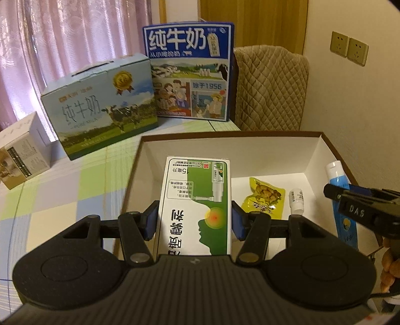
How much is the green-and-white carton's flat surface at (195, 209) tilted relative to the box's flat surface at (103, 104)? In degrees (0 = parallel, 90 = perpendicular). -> 76°
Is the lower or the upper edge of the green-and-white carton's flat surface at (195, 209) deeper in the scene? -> Upper
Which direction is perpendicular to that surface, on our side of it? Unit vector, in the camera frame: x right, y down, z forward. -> [0.03, -0.49, -0.87]
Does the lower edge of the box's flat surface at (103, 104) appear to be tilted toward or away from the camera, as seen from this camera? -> Away
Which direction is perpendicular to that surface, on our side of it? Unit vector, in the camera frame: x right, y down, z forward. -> [0.50, 0.62, -0.60]
